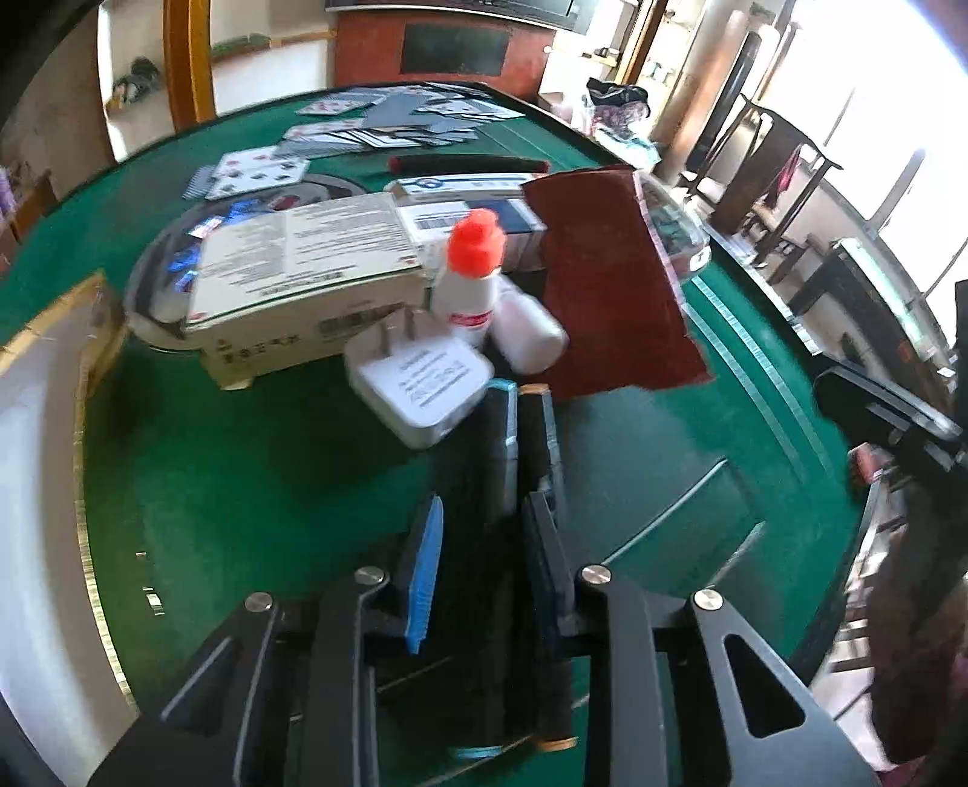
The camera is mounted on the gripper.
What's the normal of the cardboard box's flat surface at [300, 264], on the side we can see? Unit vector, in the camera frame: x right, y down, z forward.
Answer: (0.20, -0.51, -0.83)
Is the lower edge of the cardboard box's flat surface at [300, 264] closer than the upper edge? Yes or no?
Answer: yes
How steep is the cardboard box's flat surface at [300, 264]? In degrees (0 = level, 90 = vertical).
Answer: 1°
